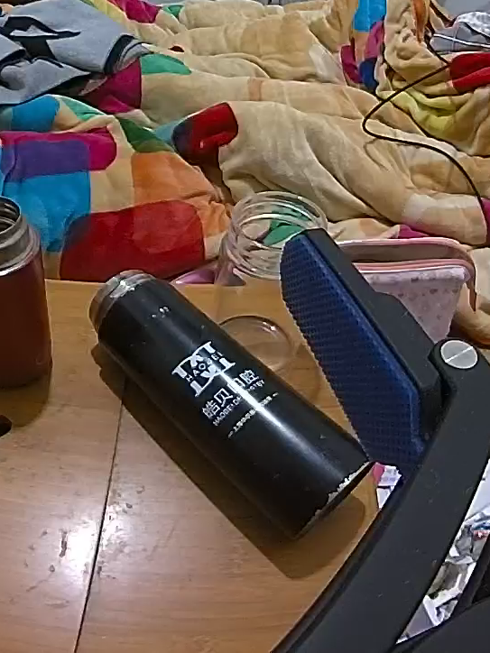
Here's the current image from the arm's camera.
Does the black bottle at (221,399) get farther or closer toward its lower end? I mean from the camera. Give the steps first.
Ends: lower (335,509); upper (109,282)
Axis, upper to lower (right, down, forward): [0.68, 0.61, -0.41]
Result: Closer.
